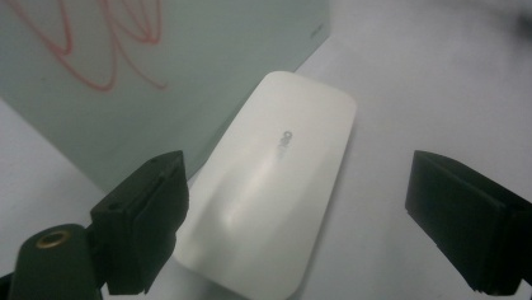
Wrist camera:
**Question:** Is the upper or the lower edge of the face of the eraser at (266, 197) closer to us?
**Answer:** Lower

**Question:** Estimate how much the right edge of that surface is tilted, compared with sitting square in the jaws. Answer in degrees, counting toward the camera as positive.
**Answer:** -4

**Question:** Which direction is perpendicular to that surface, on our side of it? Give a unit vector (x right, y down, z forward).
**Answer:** (0.07, -0.49, -0.87)

